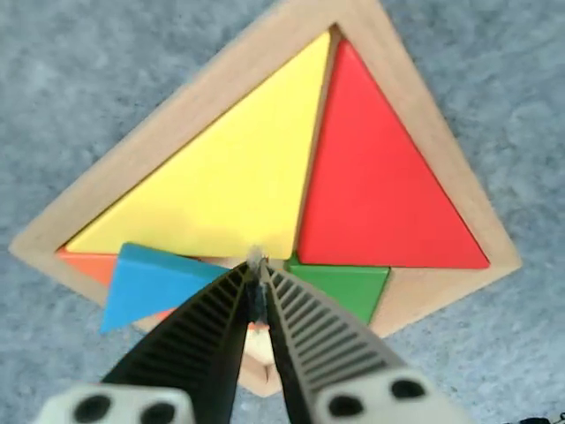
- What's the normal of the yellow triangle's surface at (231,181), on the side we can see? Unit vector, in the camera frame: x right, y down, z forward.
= x=0.09, y=0.57, z=-0.82
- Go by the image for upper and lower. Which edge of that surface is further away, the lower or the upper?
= the lower edge
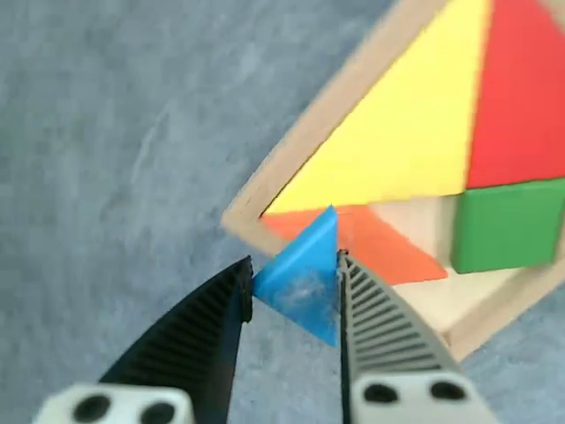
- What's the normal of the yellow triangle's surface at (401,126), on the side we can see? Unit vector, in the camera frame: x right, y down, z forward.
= x=0.01, y=0.42, z=-0.91
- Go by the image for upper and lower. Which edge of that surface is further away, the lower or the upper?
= the lower edge
